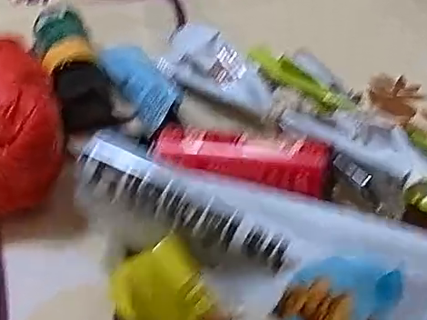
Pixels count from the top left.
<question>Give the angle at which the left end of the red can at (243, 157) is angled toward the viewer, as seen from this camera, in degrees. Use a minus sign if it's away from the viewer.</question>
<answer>-10</answer>
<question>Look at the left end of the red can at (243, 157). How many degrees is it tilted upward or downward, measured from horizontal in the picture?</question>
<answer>10 deg upward</answer>
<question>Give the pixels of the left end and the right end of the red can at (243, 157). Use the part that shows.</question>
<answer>(152, 142) and (333, 174)</answer>
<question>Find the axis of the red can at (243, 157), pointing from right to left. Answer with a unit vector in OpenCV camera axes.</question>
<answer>[-0.96, -0.17, 0.23]</answer>
